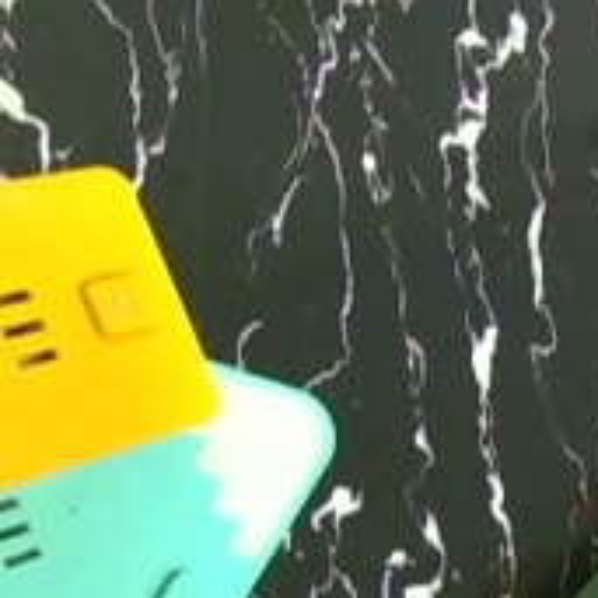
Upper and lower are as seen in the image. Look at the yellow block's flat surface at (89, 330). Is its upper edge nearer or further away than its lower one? Further away
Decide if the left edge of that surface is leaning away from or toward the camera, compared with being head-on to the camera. Toward
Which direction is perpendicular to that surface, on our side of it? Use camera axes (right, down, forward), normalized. (0.53, -0.21, -0.82)
